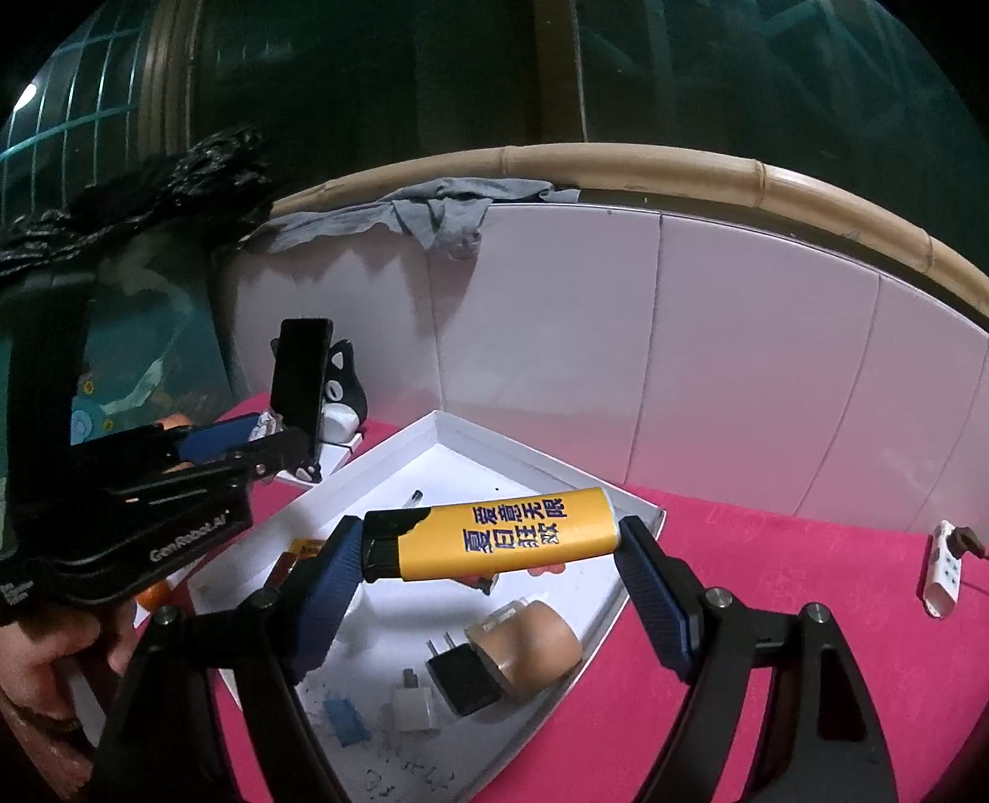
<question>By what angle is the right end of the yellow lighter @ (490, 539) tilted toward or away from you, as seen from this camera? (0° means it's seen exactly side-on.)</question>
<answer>away from me by 4°</answer>
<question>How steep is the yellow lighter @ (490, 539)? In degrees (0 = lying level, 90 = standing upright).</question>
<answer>1°</answer>
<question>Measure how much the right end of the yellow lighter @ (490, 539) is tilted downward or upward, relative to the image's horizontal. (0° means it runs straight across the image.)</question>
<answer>upward by 7°</answer>
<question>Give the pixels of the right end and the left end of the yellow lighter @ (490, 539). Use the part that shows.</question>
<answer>(616, 518) and (363, 550)</answer>
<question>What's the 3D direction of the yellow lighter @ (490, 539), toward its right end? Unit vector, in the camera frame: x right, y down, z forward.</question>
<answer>(0.99, -0.10, 0.12)</answer>
